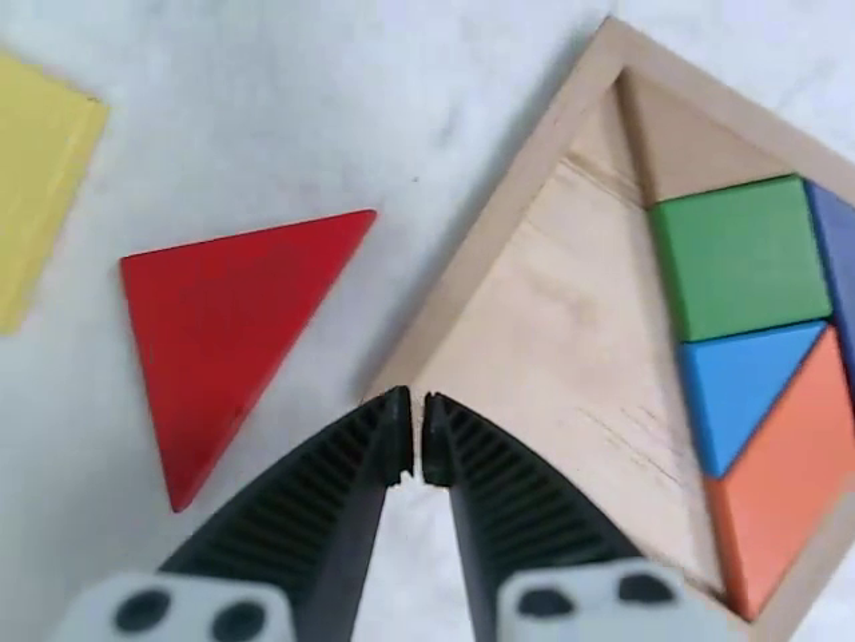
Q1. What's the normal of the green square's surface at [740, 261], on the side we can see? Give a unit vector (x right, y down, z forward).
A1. (-0.07, -0.04, -1.00)

